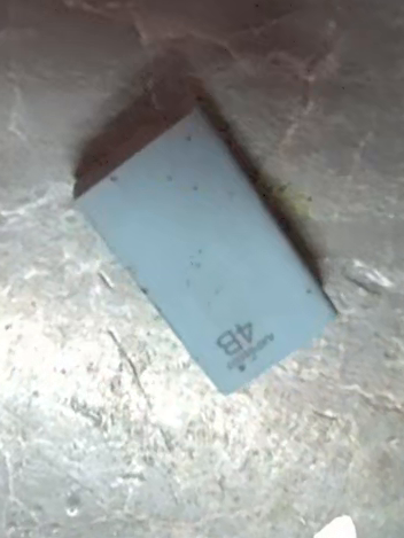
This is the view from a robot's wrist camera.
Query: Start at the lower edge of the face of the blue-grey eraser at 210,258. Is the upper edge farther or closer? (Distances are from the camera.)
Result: closer
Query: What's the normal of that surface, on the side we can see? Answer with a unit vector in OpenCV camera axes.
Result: x=0.14, y=0.42, z=-0.90
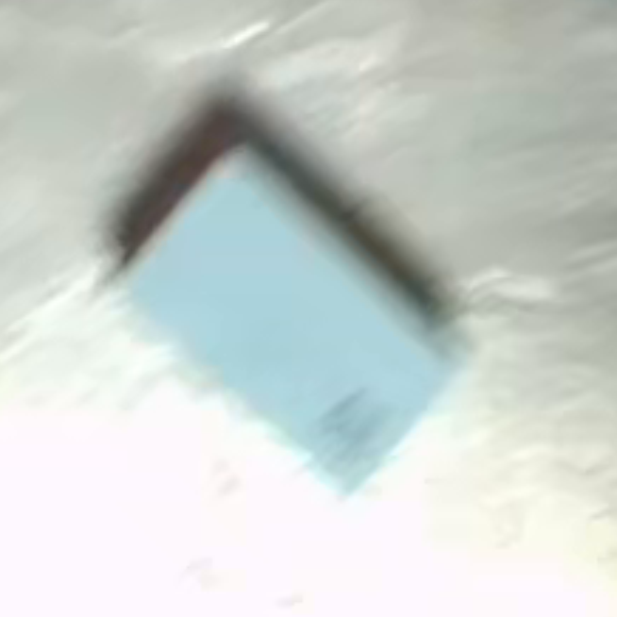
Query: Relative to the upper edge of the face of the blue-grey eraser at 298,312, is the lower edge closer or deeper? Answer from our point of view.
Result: deeper
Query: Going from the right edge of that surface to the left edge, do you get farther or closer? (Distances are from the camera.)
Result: closer
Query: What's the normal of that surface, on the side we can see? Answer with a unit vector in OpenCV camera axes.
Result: x=0.13, y=0.42, z=-0.90
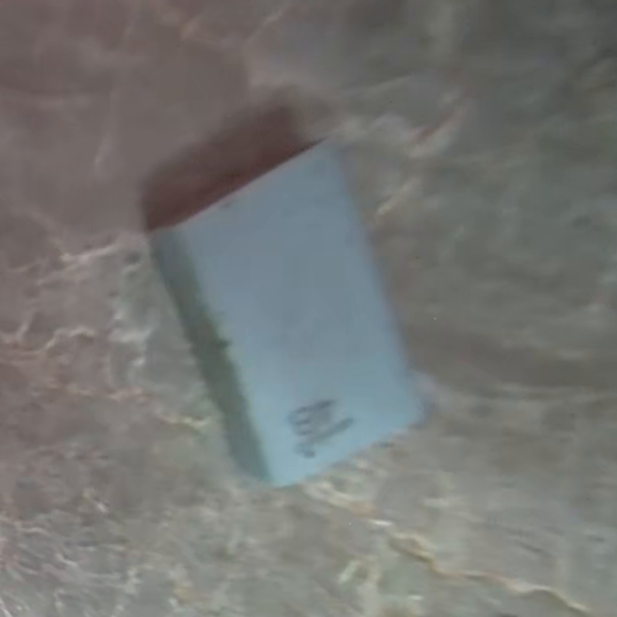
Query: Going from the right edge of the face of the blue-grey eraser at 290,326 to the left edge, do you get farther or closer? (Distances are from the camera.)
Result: closer
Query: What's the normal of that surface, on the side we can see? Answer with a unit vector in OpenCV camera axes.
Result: x=0.59, y=0.05, z=-0.81
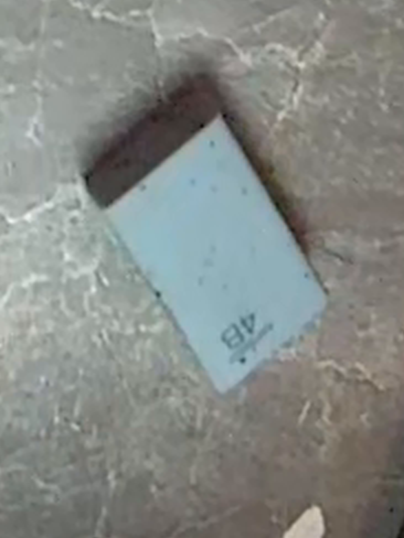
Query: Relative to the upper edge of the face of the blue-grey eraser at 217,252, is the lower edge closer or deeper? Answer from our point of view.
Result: deeper
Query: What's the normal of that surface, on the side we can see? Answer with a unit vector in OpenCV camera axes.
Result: x=0.43, y=0.50, z=-0.75
